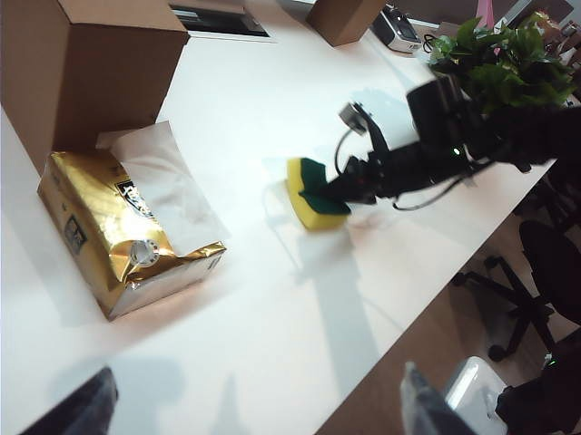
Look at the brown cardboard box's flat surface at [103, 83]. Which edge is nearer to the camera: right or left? The left edge
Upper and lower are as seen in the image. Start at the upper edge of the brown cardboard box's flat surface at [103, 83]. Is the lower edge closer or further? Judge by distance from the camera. Further
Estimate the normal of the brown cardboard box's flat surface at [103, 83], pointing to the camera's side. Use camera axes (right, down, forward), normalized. (0.56, 0.79, -0.27)
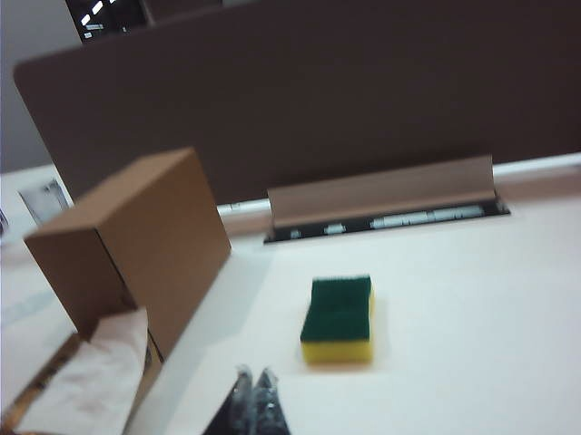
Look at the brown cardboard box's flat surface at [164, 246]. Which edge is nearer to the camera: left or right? The left edge
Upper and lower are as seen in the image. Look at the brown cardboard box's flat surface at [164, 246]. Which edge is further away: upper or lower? The upper edge
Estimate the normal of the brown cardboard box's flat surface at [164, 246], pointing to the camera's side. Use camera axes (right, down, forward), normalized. (0.95, -0.14, -0.29)
